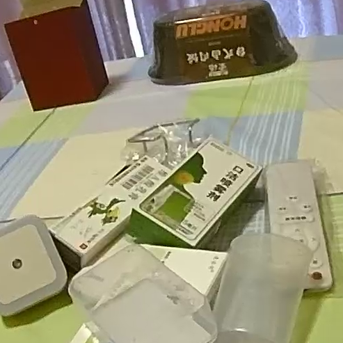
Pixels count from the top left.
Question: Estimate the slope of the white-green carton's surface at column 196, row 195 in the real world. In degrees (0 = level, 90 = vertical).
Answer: 26°

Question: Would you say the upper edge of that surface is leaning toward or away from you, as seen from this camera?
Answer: away

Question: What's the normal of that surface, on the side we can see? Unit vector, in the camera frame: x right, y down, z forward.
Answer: [0.16, -0.72, -0.68]

